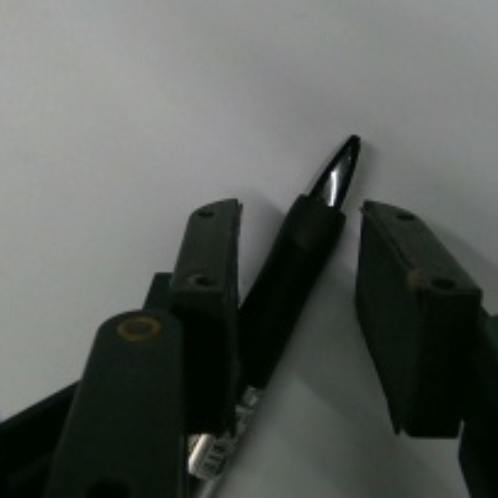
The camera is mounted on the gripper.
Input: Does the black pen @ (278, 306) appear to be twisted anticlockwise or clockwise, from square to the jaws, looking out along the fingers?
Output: Clockwise
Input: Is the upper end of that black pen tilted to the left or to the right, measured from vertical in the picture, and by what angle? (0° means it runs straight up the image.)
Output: 22° right
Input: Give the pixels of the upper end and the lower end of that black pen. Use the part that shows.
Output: (348, 133) and (201, 497)
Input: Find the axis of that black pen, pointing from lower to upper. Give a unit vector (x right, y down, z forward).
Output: (0.38, -0.92, 0.03)
